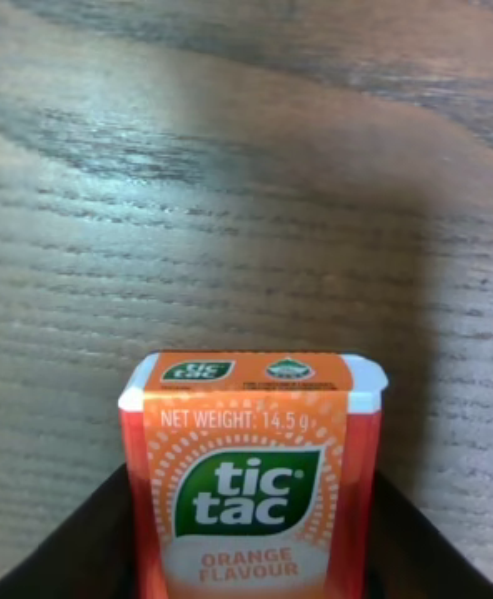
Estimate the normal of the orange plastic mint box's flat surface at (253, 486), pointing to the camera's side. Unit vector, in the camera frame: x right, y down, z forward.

x=0.01, y=0.26, z=-0.97

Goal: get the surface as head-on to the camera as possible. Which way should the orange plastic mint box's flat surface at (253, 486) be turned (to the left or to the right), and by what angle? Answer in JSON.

{"turn": "left", "degrees": 2}

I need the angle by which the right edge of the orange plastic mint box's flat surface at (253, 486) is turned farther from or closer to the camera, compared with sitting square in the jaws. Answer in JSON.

{"direction": "farther", "degrees": 4}

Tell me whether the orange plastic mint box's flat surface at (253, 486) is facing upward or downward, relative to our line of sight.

Down.

